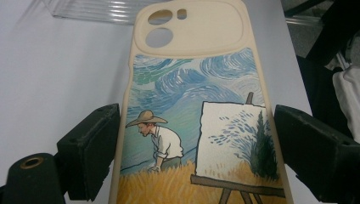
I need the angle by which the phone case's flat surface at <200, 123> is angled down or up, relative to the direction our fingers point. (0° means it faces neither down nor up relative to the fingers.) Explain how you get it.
Normal (right, down, forward): x=-0.01, y=-0.44, z=-0.90
Fingers: x=0.00, y=-0.30, z=0.95
Result: Up by 44 degrees
